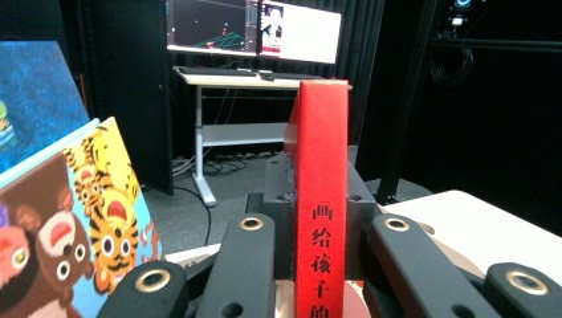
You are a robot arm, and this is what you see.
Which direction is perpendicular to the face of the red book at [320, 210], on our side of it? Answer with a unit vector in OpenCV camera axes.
x=0.06, y=0.05, z=-1.00
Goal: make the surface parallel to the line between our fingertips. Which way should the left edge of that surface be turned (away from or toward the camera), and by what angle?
turn it 3 deg away from the camera
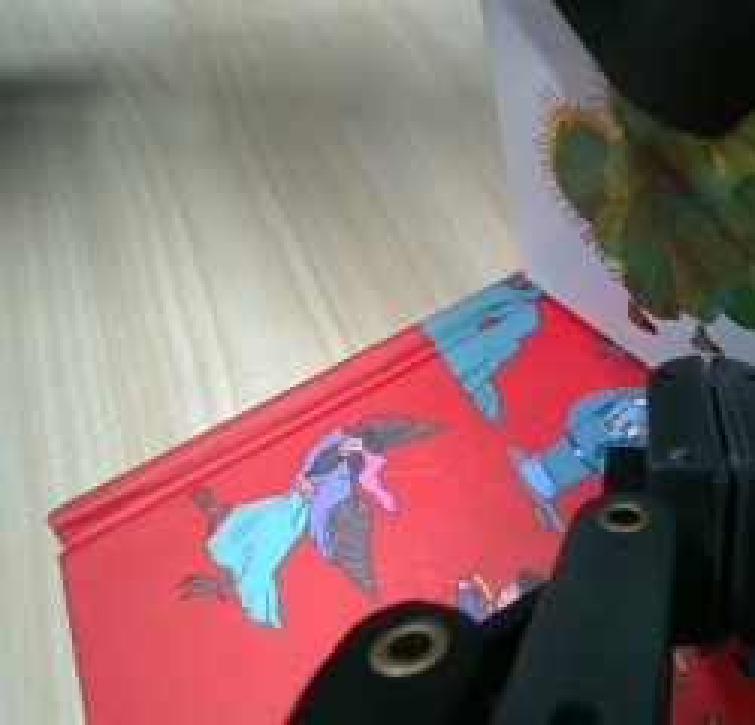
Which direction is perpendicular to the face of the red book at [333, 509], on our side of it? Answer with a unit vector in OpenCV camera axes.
x=-0.36, y=-0.54, z=-0.76
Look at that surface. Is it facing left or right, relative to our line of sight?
left
